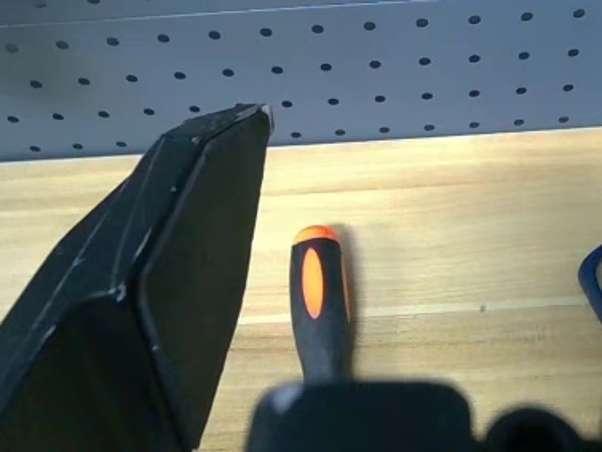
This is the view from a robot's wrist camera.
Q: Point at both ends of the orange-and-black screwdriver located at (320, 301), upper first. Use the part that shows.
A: (313, 226) and (328, 382)
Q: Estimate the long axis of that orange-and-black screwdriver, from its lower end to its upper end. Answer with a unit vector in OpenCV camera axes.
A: [-0.09, -0.91, 0.39]
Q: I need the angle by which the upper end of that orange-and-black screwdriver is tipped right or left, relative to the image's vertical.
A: Left by 5°.
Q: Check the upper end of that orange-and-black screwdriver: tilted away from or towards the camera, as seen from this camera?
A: Away.
